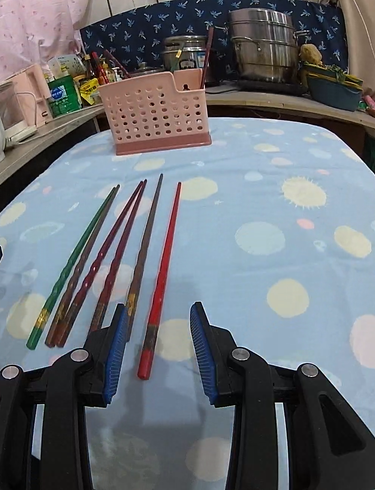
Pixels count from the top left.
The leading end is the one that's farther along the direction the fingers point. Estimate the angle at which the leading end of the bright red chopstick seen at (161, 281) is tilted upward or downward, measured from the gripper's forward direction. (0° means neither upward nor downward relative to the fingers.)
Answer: Upward by 32 degrees
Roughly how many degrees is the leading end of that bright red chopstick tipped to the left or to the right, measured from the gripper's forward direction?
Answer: To the right by 11 degrees
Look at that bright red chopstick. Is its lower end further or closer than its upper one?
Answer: Closer
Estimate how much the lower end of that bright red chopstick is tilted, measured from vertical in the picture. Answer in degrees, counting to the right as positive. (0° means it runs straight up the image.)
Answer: -11
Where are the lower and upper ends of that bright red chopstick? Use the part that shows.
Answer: (142, 379) and (180, 182)
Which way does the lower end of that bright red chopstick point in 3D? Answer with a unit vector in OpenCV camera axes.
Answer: (-0.08, 0.70, -0.71)
